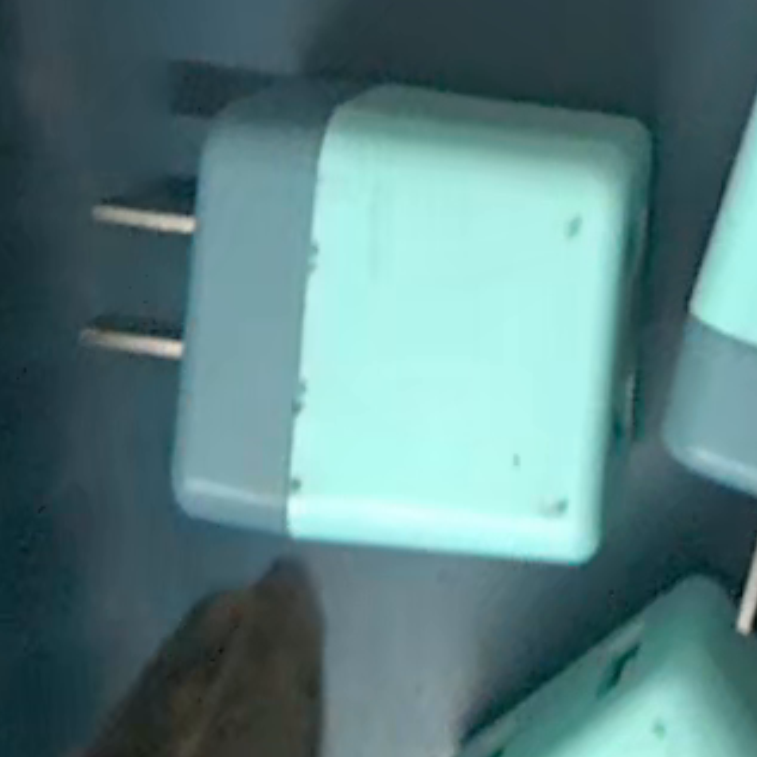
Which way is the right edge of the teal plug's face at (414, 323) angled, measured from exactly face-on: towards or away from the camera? towards the camera
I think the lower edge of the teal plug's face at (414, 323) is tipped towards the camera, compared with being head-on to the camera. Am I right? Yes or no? no
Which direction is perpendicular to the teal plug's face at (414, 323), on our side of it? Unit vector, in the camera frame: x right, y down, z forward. [-0.26, 0.28, -0.92]
